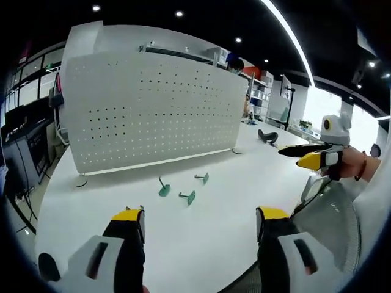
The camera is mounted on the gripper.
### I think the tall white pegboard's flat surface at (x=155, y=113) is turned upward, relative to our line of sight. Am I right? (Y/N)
N

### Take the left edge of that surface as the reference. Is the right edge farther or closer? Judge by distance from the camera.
farther

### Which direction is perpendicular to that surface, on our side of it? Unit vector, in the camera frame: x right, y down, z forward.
x=0.53, y=0.40, z=-0.75

